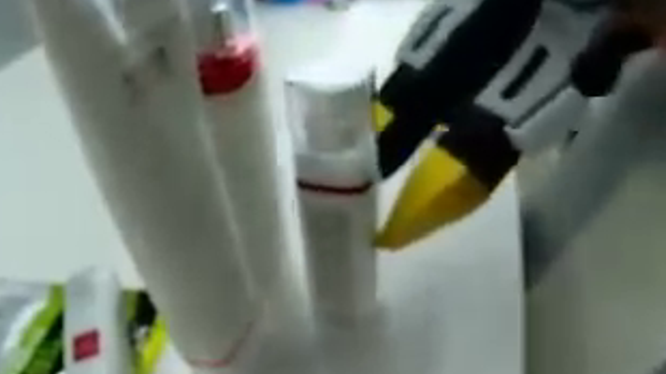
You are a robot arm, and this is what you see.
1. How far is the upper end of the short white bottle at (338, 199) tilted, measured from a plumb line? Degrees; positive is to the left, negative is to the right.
1
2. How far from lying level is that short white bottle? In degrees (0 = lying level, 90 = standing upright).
89°
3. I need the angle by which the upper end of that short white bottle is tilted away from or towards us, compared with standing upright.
0°
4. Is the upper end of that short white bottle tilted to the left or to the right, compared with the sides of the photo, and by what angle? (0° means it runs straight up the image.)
4° left
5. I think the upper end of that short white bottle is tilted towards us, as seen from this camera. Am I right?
yes
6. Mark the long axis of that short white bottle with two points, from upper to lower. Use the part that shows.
(328, 72) and (347, 327)
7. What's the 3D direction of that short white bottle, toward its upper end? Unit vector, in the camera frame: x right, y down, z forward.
(-0.07, -0.82, -0.56)
